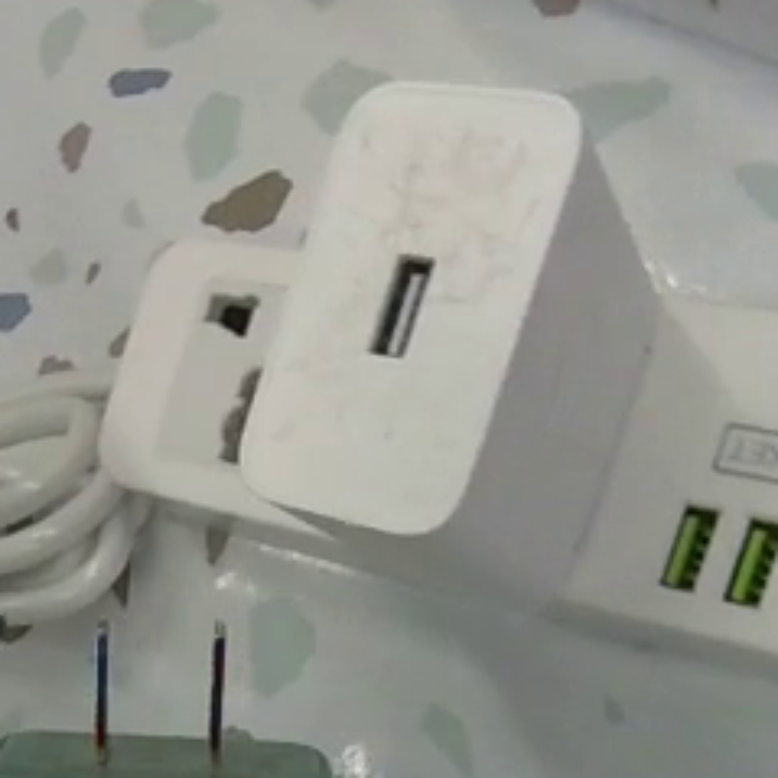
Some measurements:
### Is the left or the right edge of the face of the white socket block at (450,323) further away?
The left edge.

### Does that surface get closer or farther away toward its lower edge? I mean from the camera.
Closer.

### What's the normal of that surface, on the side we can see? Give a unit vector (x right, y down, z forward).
[-0.35, -0.31, -0.88]

